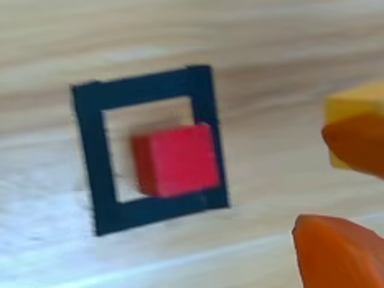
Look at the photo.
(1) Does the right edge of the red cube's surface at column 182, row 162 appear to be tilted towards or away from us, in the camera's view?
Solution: Away
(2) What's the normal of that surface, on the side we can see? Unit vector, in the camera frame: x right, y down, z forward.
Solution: [0.38, 0.06, -0.92]
